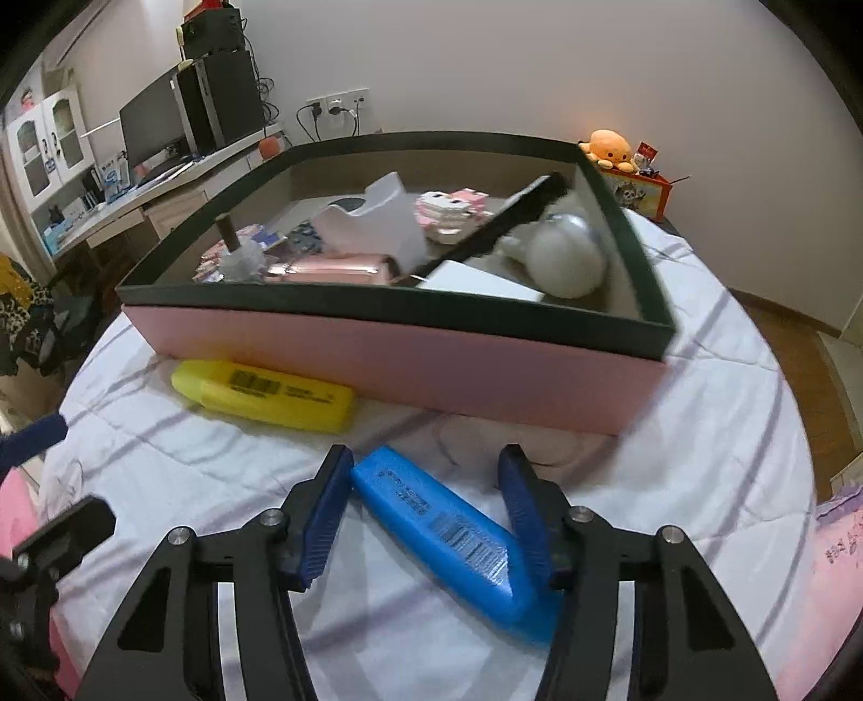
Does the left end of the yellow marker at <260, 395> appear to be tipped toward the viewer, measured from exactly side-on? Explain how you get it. Ends: left <171, 375>; right <351, 412>
Axis, right to left (right, down, forward): [-0.99, -0.12, 0.09]
Result: No.
